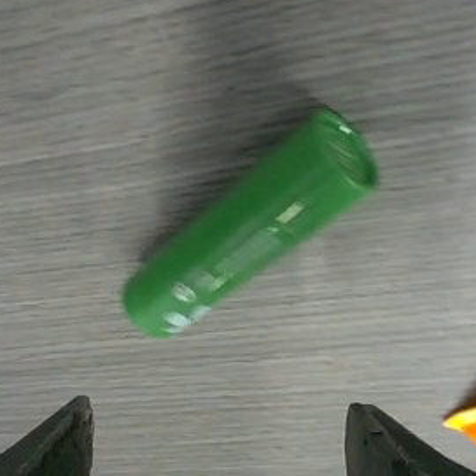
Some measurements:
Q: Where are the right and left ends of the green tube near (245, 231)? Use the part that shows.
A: (362, 139) and (132, 321)
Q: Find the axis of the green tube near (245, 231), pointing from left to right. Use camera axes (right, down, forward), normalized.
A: [0.67, -0.53, -0.52]
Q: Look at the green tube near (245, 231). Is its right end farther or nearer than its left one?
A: nearer
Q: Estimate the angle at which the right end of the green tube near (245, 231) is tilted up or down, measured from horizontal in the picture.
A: 38 deg up
